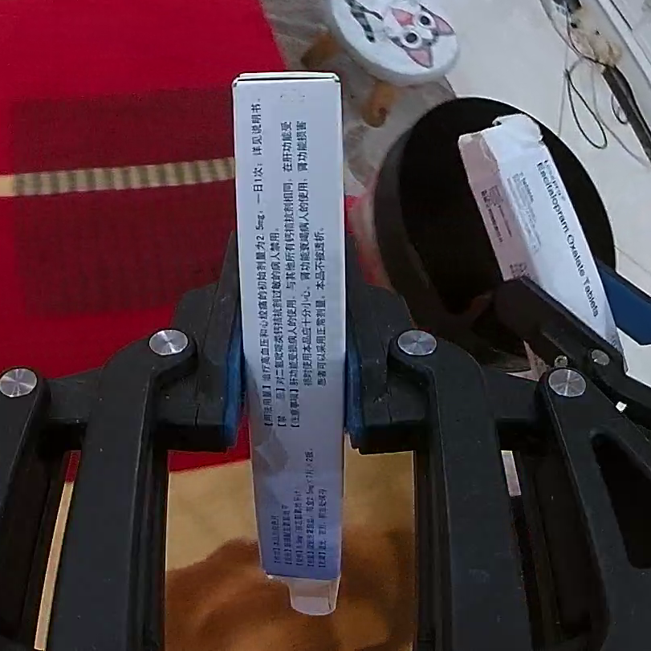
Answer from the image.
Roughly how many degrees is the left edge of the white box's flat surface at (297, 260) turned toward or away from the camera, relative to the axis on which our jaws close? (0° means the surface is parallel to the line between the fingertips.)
3° away from the camera
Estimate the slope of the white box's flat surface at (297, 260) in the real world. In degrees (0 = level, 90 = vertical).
37°
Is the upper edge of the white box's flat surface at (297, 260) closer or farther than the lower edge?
closer
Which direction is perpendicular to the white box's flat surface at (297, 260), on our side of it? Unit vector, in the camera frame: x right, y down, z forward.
x=0.03, y=0.35, z=-0.94
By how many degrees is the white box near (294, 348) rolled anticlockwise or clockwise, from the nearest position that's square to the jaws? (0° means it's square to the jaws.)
2° anticlockwise
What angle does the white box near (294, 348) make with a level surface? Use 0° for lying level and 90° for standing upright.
30°
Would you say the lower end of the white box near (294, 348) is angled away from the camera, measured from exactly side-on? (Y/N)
Y
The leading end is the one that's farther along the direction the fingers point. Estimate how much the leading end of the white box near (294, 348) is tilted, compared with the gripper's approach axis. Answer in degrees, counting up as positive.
74
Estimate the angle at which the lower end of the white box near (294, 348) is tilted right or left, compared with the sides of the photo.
2° right
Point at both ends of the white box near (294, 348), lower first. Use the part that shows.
(302, 614) and (287, 73)
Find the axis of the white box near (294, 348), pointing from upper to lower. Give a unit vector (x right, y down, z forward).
x=0.01, y=0.93, z=0.37
